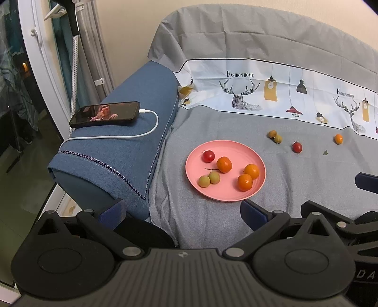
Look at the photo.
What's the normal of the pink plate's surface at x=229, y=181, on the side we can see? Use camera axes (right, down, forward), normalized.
(-0.05, -0.70, -0.71)
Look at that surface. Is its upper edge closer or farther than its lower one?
farther
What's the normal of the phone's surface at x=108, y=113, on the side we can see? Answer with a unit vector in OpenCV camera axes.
(0.05, -0.69, -0.72)
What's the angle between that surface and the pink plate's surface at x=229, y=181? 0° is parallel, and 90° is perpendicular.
5°
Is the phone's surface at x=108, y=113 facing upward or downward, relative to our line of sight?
up
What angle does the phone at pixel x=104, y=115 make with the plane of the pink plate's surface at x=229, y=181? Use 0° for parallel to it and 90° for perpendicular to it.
6°
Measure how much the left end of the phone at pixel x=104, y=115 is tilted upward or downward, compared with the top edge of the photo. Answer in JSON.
{"direction": "down", "degrees": 6}
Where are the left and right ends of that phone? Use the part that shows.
x=68, y=119 and x=140, y=112
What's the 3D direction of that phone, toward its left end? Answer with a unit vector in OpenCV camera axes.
(-0.99, 0.03, -0.10)
